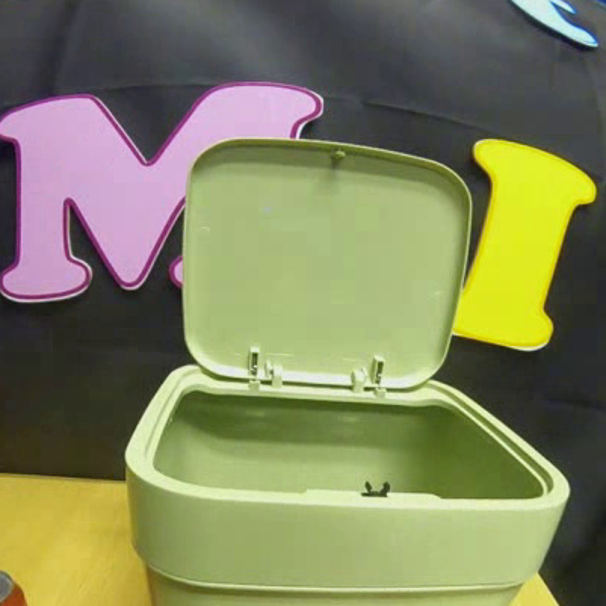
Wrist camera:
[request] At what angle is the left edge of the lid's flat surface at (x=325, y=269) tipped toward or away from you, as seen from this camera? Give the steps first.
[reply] Normal (right, down, forward): (0.11, 0.14, -0.98)
Result: toward by 9 deg
